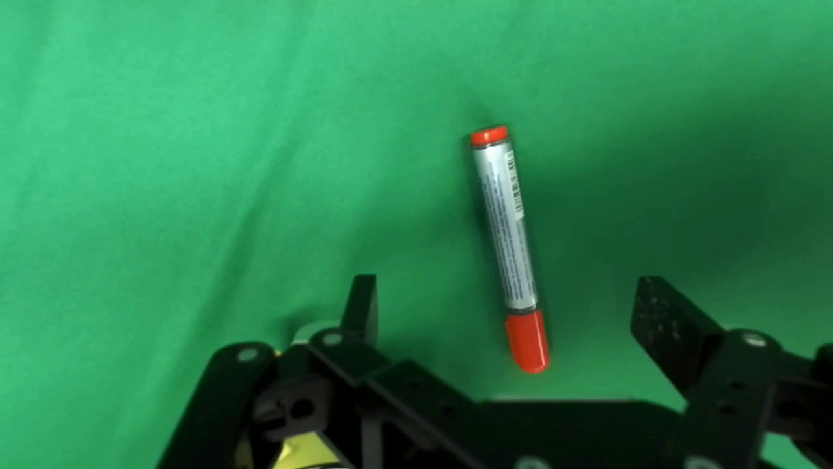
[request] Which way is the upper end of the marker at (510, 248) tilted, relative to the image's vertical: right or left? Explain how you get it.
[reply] Ends: upper (489, 127); lower (531, 373)
Result: Left.
